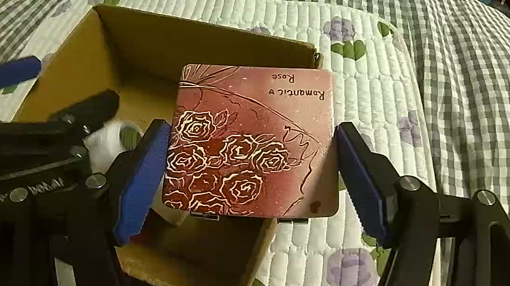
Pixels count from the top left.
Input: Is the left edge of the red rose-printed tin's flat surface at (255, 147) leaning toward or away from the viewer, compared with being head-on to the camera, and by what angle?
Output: toward by 1°
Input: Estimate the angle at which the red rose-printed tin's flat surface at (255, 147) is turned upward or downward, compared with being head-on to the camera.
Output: up by 14°
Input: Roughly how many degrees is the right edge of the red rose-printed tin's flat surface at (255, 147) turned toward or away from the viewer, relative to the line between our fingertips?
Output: 0°
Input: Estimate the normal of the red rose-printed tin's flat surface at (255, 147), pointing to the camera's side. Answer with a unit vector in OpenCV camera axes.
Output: (0.01, -0.25, -0.97)
